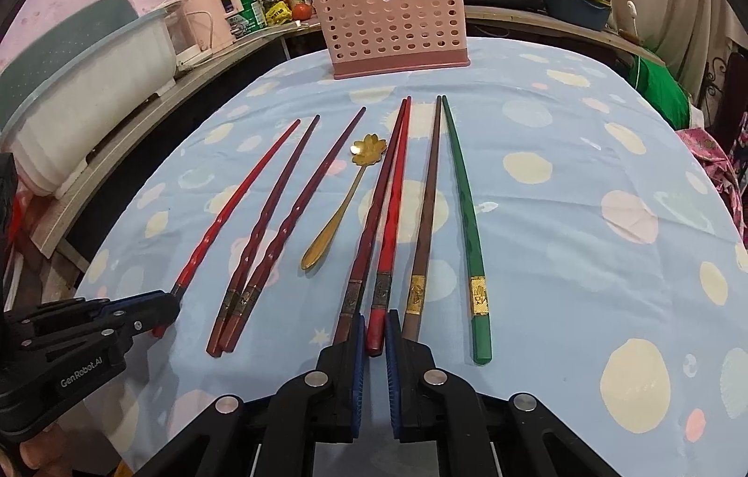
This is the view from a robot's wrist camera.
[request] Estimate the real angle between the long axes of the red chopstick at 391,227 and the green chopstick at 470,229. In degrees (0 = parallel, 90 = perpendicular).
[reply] 3°.
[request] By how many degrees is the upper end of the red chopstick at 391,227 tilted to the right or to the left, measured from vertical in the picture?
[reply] To the right by 8°.
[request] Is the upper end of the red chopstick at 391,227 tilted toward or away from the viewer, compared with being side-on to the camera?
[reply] Away from the viewer.
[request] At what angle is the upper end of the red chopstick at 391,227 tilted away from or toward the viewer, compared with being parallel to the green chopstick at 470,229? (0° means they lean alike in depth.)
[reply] 0°.
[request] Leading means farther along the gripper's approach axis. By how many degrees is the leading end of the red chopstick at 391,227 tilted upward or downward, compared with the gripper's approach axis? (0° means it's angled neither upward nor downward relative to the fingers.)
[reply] Upward by 39°.
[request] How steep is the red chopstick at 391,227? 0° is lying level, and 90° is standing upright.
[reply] 1°.
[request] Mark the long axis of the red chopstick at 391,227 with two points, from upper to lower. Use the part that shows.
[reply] 408,97 and 372,356
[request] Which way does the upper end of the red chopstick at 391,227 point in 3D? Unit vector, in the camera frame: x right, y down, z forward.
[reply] (0.14, -0.78, 0.61)
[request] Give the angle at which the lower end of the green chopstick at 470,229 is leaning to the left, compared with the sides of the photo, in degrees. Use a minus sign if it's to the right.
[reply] -8
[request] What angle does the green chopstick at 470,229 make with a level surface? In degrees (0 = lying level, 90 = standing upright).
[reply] 0°.
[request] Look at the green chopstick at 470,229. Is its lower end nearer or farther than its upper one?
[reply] Nearer.
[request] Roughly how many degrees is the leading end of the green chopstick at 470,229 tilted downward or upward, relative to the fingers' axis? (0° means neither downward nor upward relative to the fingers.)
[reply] Upward by 39°.
